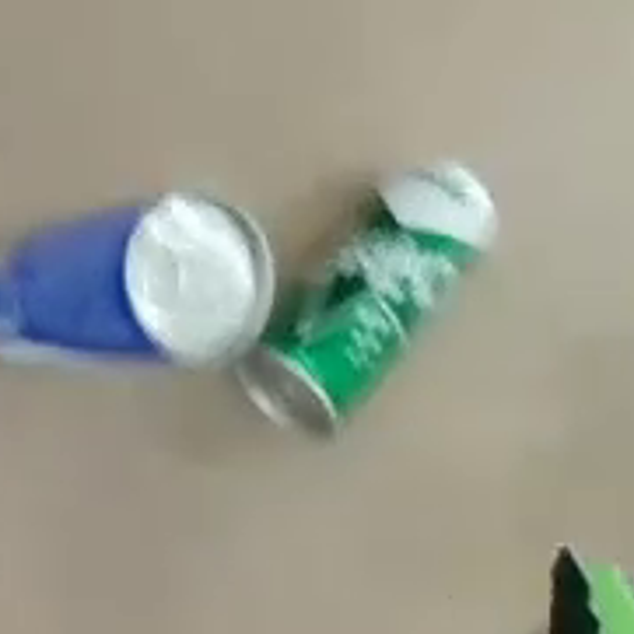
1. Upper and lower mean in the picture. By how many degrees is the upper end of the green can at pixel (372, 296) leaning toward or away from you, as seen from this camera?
Away by 30 deg
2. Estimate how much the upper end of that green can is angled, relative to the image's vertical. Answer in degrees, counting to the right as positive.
40
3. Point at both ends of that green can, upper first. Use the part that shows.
(473, 174) and (270, 417)
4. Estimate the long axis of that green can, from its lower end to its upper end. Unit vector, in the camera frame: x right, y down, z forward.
[0.58, -0.67, 0.46]
